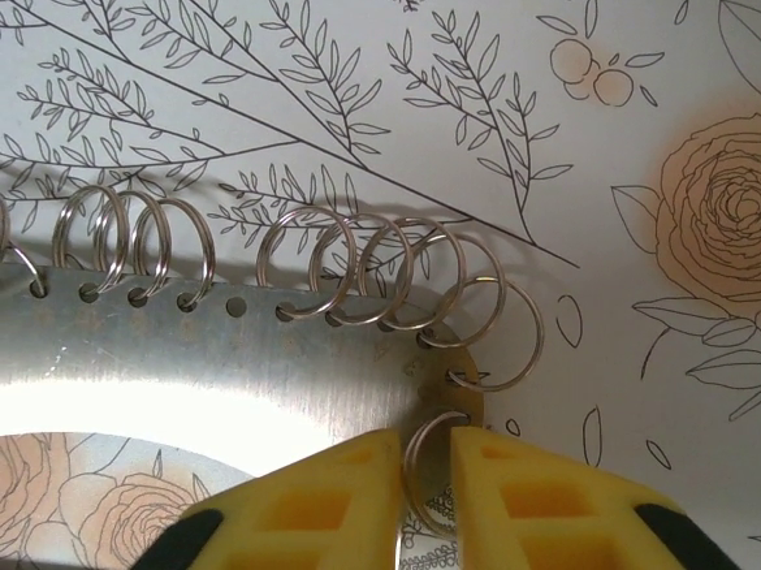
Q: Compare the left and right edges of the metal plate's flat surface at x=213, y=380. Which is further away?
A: The left edge.
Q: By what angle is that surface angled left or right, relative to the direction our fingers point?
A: Left by 2°.
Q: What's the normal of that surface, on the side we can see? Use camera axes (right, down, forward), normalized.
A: x=-0.10, y=0.01, z=-0.99
